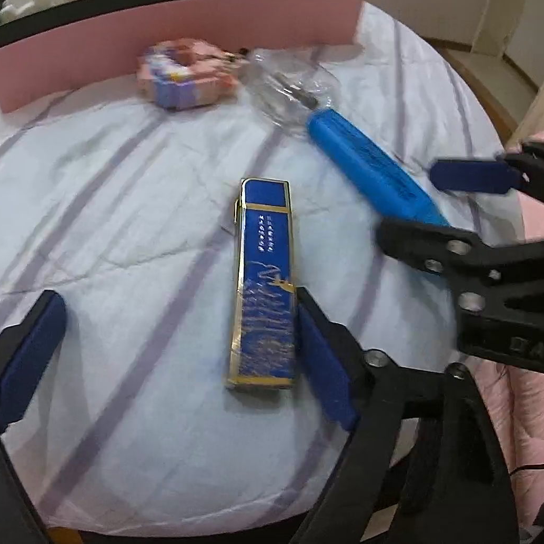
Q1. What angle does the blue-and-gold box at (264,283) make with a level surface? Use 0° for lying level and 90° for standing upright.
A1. 0 degrees.

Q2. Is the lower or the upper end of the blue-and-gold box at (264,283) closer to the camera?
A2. The lower end.

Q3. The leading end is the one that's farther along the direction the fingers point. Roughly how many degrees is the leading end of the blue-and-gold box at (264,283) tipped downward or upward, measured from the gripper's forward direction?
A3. Upward by 42 degrees.

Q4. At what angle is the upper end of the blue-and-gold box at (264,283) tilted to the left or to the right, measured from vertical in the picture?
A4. To the right by 1 degree.

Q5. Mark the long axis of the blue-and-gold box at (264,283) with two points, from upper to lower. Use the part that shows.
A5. (262,177) and (259,389)

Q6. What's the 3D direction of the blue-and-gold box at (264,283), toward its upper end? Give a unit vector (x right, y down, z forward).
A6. x=-0.02, y=-0.93, z=0.37

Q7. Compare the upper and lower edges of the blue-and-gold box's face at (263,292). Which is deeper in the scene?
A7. The upper edge.

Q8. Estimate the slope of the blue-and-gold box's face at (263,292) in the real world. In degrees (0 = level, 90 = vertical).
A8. 1 degree.

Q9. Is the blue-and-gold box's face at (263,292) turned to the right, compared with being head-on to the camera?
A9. Yes.

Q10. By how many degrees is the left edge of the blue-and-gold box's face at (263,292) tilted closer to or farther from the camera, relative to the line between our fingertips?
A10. Farther from the camera by 4 degrees.

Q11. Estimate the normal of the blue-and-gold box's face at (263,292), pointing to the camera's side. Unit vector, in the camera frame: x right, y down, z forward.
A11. x=0.22, y=-0.37, z=-0.91

